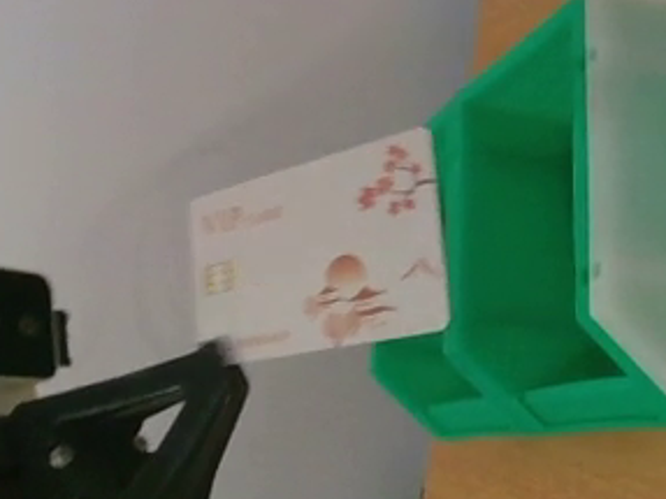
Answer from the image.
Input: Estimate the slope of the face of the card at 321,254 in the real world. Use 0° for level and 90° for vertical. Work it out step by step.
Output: Normal (right, down, forward): x=-0.55, y=-0.18, z=-0.82
Up: x=-0.95, y=-0.11, z=-0.30
Result: 38°.
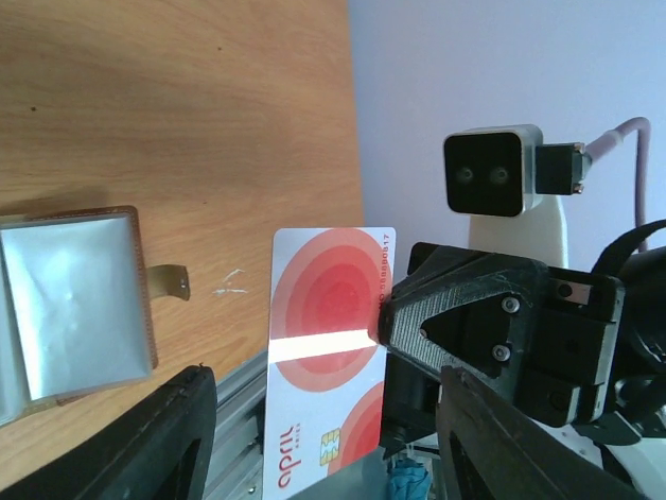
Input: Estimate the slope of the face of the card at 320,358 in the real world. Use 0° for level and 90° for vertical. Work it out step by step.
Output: Normal (right, down, forward): x=0.66, y=0.14, z=-0.74
Up: x=0.92, y=-0.02, z=-0.40
Result: 26°.
